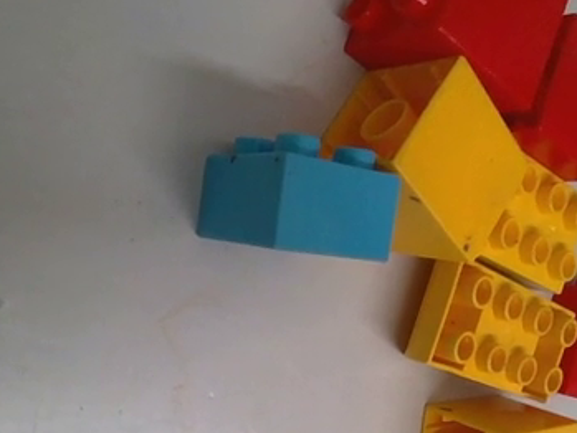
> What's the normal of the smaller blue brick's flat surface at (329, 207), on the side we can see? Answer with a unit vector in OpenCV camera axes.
[0.58, 0.05, -0.81]
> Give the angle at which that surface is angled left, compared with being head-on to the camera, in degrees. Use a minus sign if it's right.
-39
